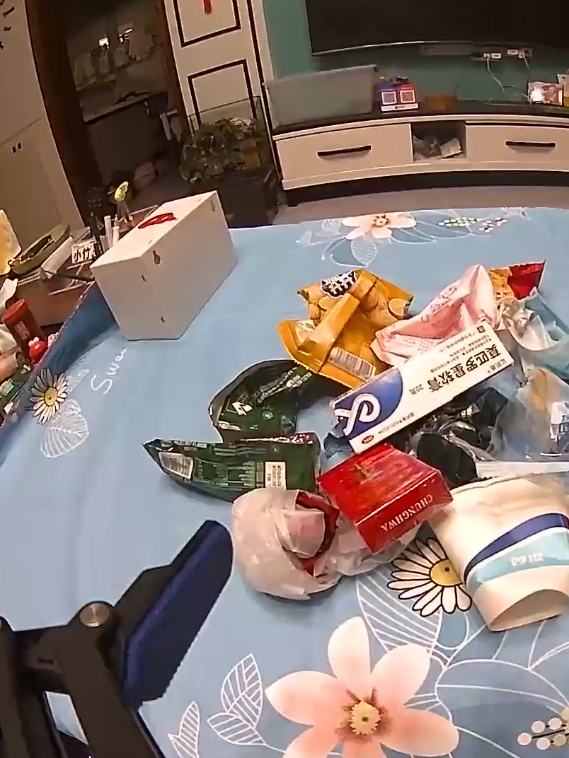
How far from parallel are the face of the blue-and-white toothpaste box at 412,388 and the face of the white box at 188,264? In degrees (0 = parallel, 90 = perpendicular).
82°.
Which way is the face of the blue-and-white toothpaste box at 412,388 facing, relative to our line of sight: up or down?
Up.
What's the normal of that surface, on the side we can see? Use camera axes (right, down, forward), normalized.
x=-0.28, y=-0.27, z=-0.92
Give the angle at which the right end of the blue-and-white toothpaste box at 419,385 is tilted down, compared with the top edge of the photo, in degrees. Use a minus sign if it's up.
-30
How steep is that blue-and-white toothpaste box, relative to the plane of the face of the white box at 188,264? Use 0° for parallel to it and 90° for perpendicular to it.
53°.
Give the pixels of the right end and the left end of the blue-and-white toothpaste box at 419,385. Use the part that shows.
500,338 and 337,433
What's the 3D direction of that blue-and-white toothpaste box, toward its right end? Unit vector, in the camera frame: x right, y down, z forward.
x=0.86, y=-0.50, z=-0.12
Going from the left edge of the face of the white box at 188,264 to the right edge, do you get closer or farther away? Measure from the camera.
Farther away.
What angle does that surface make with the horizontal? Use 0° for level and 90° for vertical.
89°.
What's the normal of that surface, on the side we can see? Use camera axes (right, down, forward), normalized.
x=0.90, y=0.04, z=-0.44
